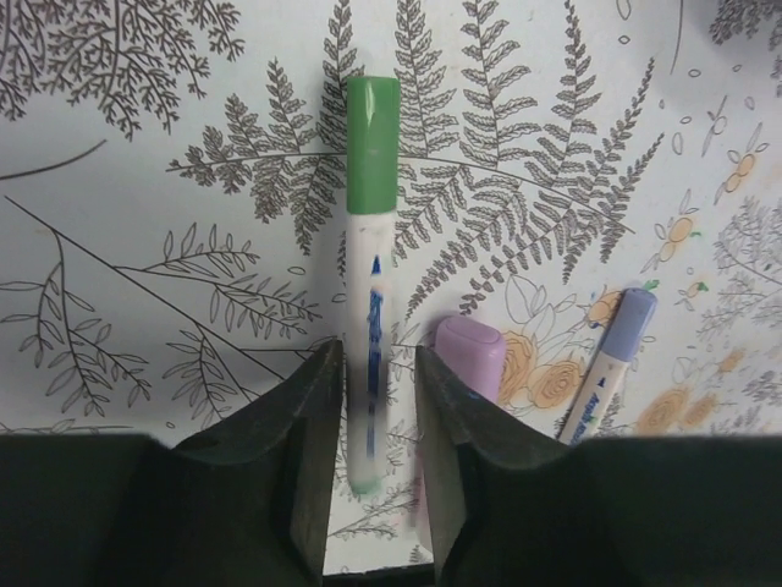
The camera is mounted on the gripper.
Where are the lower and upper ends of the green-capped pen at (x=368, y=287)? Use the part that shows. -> (x=363, y=494) and (x=373, y=77)
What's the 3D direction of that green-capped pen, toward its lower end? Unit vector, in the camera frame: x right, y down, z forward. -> x=-0.04, y=0.94, z=0.34
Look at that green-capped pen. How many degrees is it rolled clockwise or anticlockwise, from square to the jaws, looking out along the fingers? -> Clockwise by 2°
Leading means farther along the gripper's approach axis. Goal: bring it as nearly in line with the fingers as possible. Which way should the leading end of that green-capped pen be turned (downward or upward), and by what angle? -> Turn it down by 60°
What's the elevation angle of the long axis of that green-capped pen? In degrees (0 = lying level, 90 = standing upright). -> 9°
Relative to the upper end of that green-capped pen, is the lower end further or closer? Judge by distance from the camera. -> Further
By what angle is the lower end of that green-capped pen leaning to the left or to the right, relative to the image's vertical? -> Left by 1°
